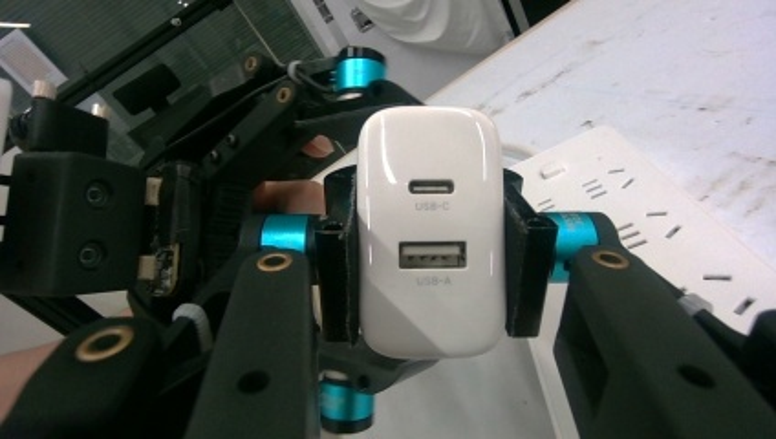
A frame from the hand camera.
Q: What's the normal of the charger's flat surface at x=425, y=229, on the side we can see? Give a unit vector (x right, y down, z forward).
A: [-0.02, -0.02, -1.00]
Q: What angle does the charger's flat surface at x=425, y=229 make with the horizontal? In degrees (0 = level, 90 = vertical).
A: 62°
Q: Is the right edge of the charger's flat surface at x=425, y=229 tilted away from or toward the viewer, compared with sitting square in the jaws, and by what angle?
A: toward by 1°
